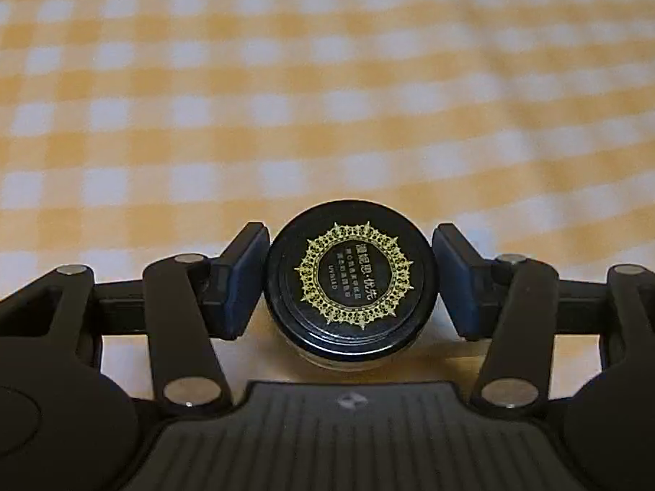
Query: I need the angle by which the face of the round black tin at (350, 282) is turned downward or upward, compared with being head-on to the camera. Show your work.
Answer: Normal (right, down, forward): (-0.01, -0.30, -0.95)
Result: 13° up
